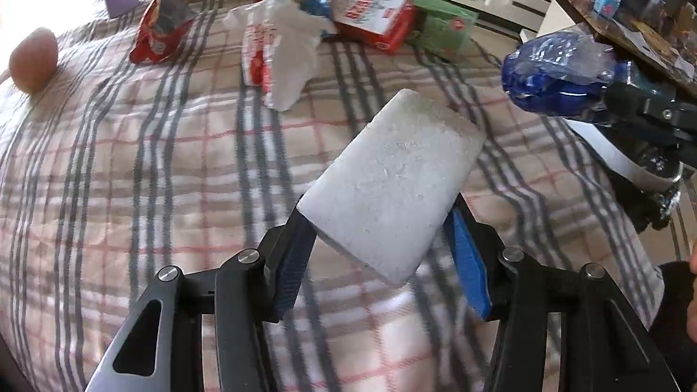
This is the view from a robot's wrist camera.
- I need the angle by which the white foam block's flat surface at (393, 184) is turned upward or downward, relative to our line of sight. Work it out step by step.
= Normal (right, down, forward): (0.01, -0.42, -0.91)
Result: upward by 28 degrees
